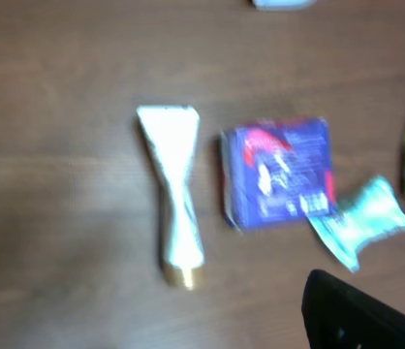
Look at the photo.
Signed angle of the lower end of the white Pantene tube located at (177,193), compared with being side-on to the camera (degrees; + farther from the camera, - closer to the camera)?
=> -3
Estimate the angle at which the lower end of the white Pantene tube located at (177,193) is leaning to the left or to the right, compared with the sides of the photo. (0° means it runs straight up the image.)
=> 6 degrees to the right
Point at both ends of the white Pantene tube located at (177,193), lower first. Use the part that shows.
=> (187,288) and (167,102)
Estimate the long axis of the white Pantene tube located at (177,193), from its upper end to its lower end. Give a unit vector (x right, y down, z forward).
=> x=0.11, y=0.99, z=-0.10
